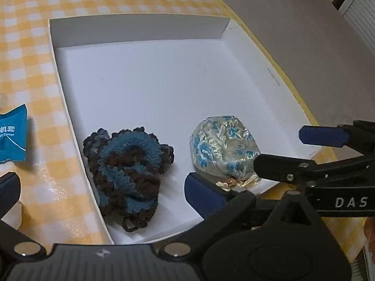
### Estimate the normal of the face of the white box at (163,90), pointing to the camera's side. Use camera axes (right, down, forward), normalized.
(0.43, -0.46, -0.78)

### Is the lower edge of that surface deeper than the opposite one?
no

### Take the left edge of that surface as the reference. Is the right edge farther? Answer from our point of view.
yes

